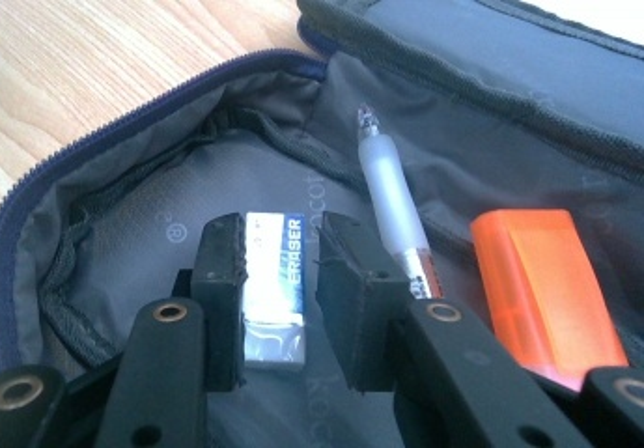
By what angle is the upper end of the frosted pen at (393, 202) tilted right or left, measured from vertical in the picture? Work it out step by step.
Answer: Ends: upper (359, 107); lower (428, 299)
Result: Left by 20°
